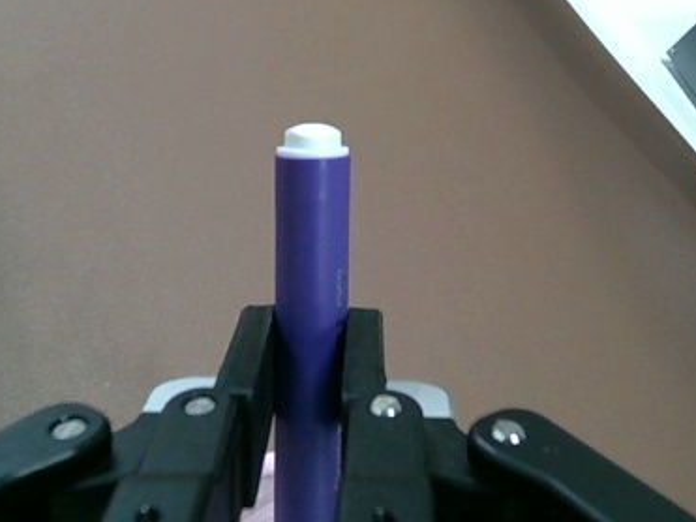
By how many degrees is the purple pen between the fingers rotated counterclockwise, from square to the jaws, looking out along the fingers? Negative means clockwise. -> -2
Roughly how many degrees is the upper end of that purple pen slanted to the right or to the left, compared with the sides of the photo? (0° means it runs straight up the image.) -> 1° right
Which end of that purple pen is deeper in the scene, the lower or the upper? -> Lower
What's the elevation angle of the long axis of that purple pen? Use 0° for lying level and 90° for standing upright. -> 41°
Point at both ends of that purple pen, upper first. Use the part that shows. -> x=312, y=124 and x=308, y=521
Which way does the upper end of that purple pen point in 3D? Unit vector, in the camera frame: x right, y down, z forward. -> x=0.01, y=-0.96, z=-0.29
